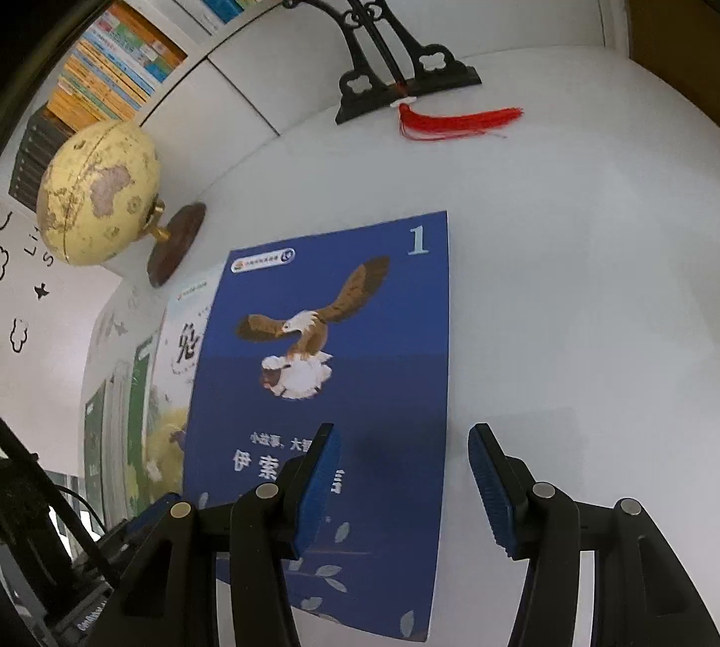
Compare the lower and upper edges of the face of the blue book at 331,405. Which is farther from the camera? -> Upper
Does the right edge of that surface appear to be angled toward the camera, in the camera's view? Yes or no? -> Yes
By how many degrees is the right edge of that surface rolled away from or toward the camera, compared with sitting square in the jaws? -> Toward by 14°
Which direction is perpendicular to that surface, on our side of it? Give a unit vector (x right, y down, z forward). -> x=-0.36, y=-0.39, z=-0.84
